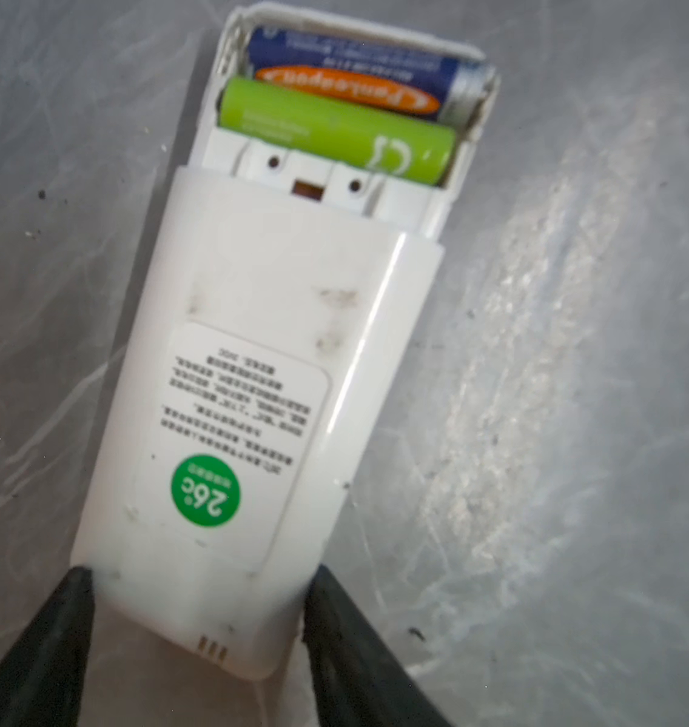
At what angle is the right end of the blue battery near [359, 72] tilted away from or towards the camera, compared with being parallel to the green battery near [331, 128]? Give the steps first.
Ends: right [483, 97]; left [246, 49]
Axis, left to right (right, down, forward): x=0.94, y=0.33, z=0.12
Other ends: right [449, 161]; left [220, 98]
Other axis, left to right: x=0.93, y=0.34, z=0.15
Result: 1° towards
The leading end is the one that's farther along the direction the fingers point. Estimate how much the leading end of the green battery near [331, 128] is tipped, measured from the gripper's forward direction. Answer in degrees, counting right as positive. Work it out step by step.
Ends: left [220, 98]; right [449, 161]
Axis, right to left (right, down, forward): x=-0.93, y=-0.34, z=-0.15
Fingers: x=-0.31, y=-0.46, z=0.83
Result: -71
